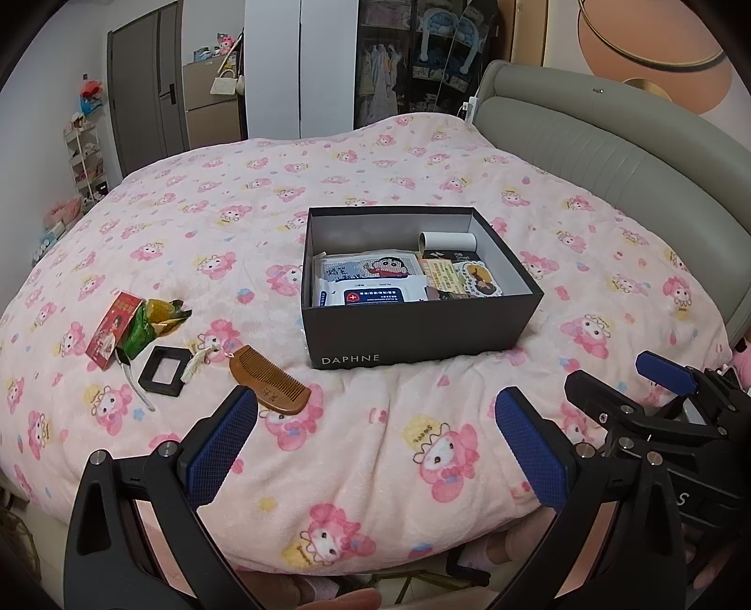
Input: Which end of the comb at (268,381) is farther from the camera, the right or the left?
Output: Left.
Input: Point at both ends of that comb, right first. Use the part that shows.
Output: (302,409) and (235,351)
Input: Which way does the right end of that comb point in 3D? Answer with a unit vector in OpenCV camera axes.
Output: (0.82, 0.43, -0.37)
